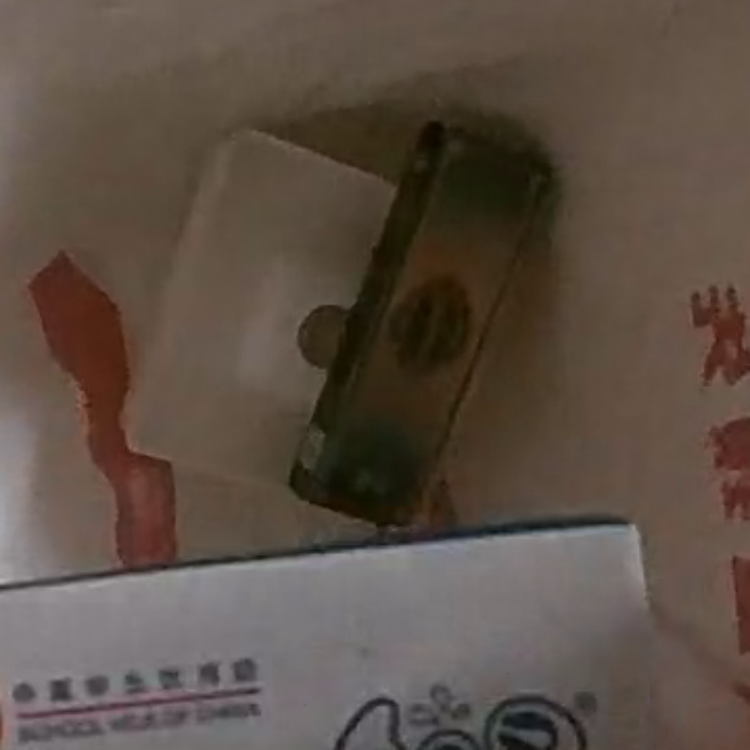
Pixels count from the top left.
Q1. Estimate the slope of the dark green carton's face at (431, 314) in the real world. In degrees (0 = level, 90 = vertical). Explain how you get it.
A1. Normal (right, down, forward): (0.14, 0.17, -0.98)
Up: (0.24, 0.08, -0.97)
Result: 8 deg

